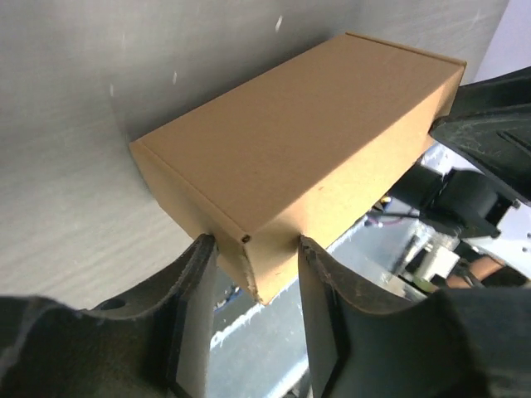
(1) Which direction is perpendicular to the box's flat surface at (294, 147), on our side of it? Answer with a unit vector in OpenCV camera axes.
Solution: x=-0.08, y=-0.66, z=-0.74
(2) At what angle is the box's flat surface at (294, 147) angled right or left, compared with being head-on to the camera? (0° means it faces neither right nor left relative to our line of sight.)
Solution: Left by 2 degrees
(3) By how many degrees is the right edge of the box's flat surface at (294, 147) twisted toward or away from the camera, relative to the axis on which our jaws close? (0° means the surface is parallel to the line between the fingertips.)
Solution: Toward by 5 degrees
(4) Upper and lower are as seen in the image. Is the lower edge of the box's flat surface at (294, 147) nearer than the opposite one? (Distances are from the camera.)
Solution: Yep
